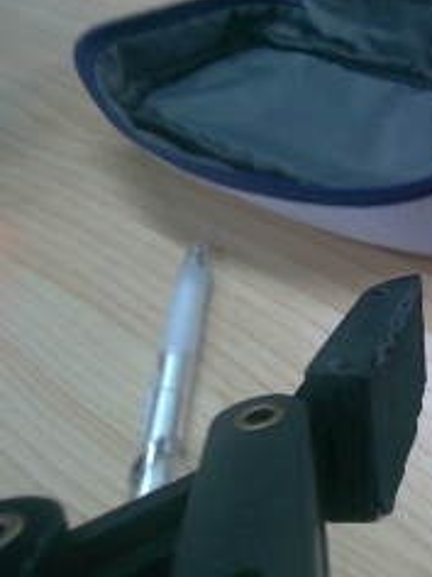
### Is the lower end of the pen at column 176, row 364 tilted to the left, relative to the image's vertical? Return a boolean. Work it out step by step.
Ends: lower column 151, row 494; upper column 199, row 245
Result: True

